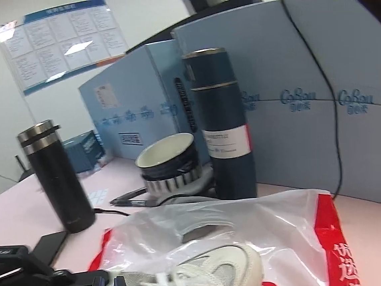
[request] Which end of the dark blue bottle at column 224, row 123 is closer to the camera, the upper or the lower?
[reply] upper
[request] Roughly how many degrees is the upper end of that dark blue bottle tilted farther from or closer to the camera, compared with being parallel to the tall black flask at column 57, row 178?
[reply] closer by 3 degrees
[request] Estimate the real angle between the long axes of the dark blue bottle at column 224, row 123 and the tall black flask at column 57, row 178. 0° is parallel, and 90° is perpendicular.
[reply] 4 degrees
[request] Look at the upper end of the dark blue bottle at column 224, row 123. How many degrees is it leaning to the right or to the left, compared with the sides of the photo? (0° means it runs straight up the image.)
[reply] left by 12 degrees
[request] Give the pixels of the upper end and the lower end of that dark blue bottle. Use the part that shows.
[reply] column 203, row 49 and column 236, row 199
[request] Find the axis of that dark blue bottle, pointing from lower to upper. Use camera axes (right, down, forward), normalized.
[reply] (-0.22, -0.94, -0.28)
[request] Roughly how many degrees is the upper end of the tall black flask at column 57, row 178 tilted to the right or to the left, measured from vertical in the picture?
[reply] left by 26 degrees
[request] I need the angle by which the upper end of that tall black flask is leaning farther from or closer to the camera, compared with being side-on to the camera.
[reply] closer by 11 degrees
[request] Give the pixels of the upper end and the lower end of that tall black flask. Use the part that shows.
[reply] column 33, row 126 and column 83, row 230
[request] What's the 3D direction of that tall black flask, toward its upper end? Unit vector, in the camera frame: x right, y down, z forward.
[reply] (-0.26, -0.94, -0.23)
